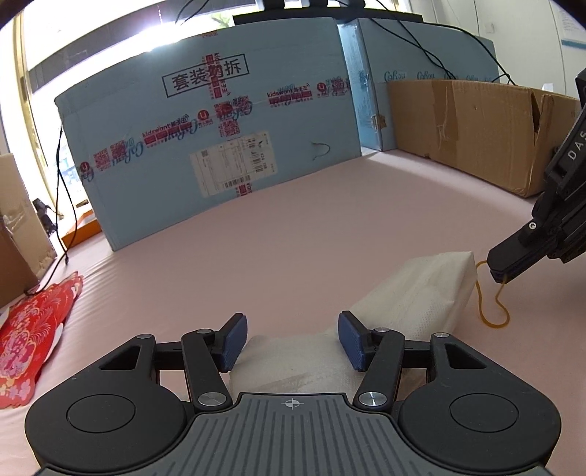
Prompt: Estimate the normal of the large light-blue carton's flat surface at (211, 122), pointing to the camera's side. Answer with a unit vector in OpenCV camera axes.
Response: [0.38, 0.36, -0.85]

